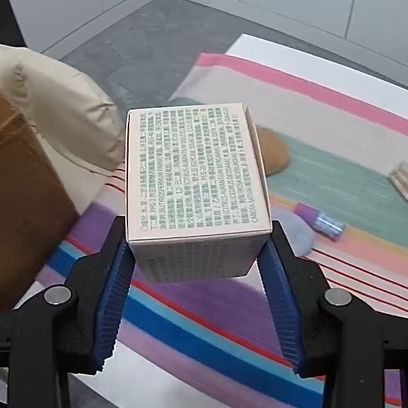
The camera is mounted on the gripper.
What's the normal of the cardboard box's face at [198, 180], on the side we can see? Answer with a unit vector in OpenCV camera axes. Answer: (0.05, -0.43, -0.90)
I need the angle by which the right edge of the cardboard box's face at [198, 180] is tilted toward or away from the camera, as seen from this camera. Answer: away by 3°
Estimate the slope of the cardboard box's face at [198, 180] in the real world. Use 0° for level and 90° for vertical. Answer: 7°
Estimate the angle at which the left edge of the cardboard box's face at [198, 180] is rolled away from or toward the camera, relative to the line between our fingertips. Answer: toward by 1°
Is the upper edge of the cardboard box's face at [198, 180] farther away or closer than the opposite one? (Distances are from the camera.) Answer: farther away
